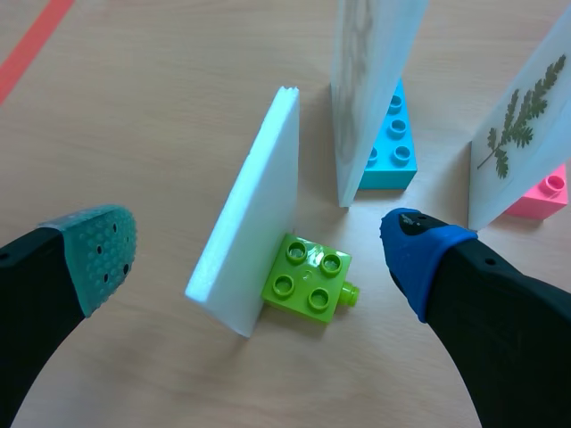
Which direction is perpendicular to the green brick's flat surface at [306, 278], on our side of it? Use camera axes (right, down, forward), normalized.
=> [0.05, -0.32, -0.95]
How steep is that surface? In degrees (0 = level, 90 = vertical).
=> 8°
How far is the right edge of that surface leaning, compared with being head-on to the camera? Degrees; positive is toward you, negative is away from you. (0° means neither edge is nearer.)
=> -6
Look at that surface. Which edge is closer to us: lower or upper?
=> Lower
